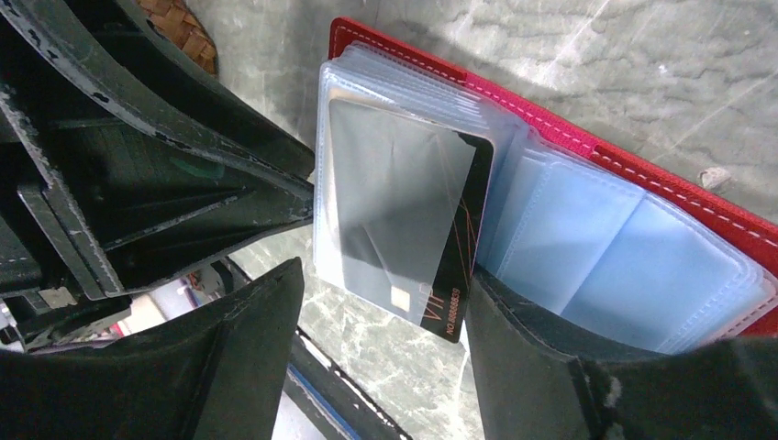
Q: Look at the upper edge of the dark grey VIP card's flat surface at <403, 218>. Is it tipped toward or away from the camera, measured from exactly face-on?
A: toward
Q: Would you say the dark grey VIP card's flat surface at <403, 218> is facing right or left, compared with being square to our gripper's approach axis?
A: left
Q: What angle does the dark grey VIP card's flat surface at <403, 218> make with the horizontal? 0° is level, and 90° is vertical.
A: 10°
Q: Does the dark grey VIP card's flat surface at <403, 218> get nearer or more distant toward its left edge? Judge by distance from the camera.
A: more distant
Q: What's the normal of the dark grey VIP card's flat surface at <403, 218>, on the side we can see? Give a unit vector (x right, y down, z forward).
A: x=-0.53, y=0.46, z=-0.71
